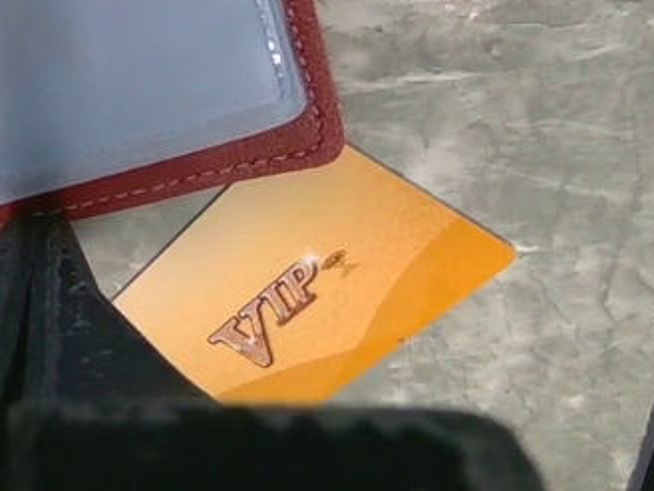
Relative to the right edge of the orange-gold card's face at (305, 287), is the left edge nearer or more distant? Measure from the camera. Nearer.
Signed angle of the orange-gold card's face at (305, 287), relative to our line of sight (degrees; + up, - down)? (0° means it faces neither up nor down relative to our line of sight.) -46
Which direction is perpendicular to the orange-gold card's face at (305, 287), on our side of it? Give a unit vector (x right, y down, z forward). x=0.19, y=0.68, z=-0.71
